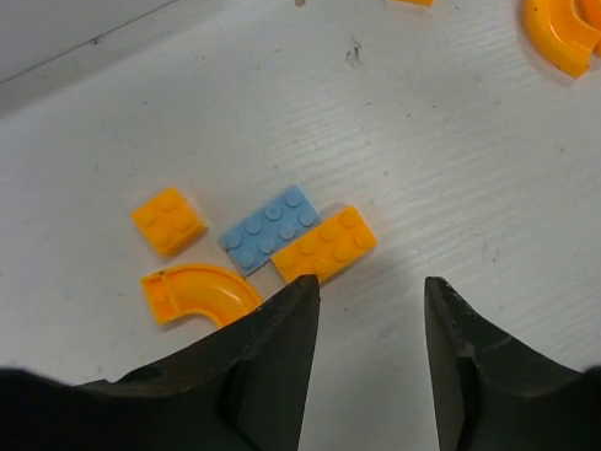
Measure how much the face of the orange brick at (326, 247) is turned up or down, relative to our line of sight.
2° up
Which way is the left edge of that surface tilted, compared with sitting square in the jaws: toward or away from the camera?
toward the camera
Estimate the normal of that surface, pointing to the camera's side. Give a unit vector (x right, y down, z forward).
(-0.04, -0.08, -1.00)
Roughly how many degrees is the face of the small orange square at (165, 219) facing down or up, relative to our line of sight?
7° up
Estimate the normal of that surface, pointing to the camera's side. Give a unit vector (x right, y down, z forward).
(-0.03, -0.11, -0.99)
